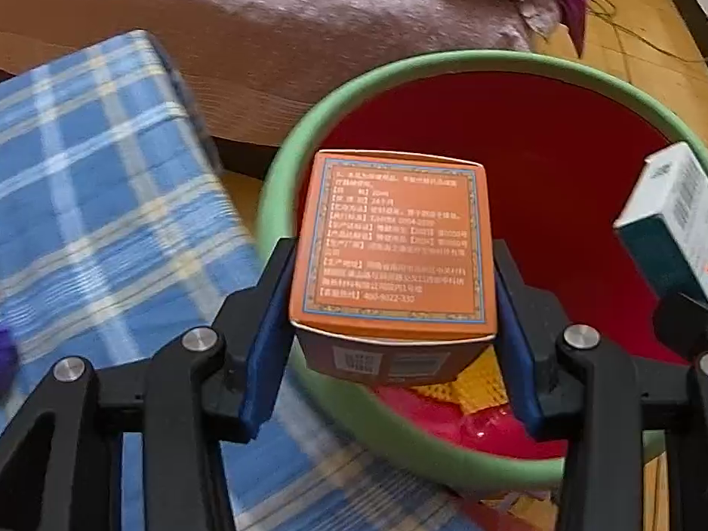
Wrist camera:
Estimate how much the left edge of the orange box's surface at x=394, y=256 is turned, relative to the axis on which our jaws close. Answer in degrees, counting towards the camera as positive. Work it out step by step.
Normal (right, down, forward): (0.01, -0.40, -0.91)
Line between the fingertips: (1.00, 0.02, -0.08)
Result: 4
